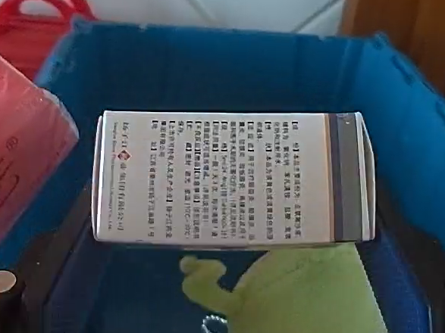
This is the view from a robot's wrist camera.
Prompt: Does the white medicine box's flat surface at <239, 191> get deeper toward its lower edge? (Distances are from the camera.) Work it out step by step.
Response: Normal (right, down, forward): (-0.02, -0.24, -0.97)
Result: No

